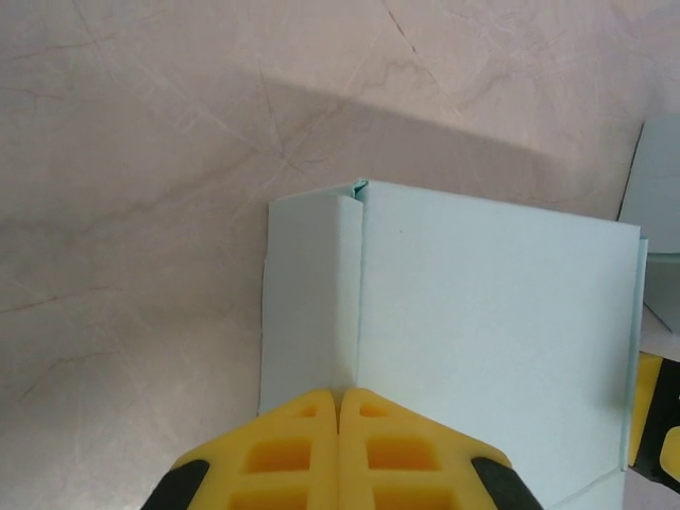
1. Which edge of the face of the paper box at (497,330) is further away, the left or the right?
the right edge
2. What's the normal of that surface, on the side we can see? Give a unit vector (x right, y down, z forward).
(0.55, 0.07, -0.83)
